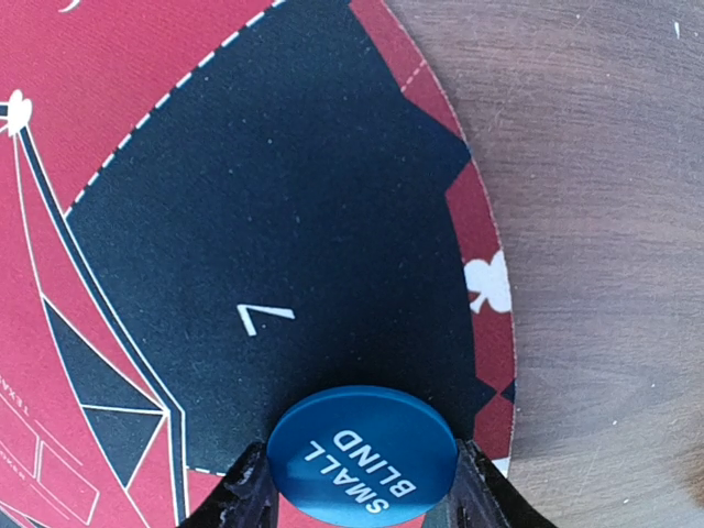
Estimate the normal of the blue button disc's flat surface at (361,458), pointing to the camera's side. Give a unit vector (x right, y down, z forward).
[-0.06, 0.15, -0.99]
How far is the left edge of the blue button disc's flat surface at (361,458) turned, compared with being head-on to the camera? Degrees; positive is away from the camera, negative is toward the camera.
3
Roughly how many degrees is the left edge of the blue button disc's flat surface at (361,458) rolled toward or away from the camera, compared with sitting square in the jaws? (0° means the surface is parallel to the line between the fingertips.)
2 degrees away from the camera.
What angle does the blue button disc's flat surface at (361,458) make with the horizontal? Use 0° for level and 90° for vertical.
4 degrees.
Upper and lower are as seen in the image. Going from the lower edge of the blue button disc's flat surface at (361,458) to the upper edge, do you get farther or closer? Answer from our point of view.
Closer.
